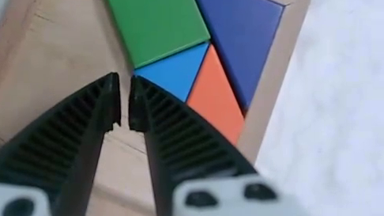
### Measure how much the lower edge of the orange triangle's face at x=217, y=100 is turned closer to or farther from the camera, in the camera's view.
farther by 4°

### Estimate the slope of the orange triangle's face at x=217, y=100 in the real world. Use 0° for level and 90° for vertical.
2°

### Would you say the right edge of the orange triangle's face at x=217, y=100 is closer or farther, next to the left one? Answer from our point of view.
farther

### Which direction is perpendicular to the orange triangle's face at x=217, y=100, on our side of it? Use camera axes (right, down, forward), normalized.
(0.19, 0.09, -0.98)

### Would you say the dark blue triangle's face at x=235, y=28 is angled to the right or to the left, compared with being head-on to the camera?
right

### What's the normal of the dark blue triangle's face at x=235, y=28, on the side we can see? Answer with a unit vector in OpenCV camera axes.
(0.18, 0.05, -0.98)

